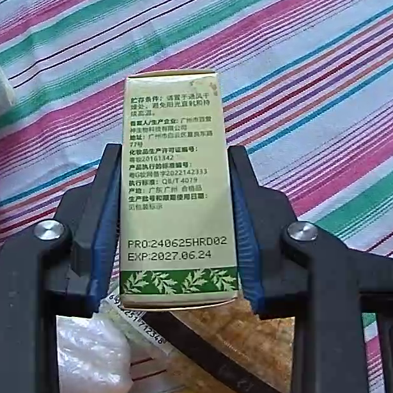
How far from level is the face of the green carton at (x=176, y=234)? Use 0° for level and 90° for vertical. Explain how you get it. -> Normal (right, down, forward): x=-0.05, y=-0.28, z=-0.96
Up: x=-0.14, y=-0.20, z=-0.97
Result: 7 deg
